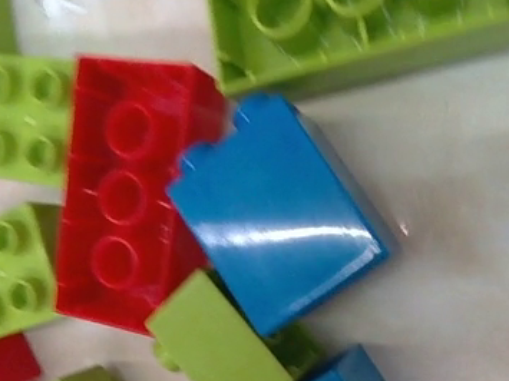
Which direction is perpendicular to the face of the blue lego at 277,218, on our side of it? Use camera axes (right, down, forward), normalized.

x=-0.35, y=-0.12, z=-0.93

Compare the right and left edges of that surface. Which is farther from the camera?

the left edge

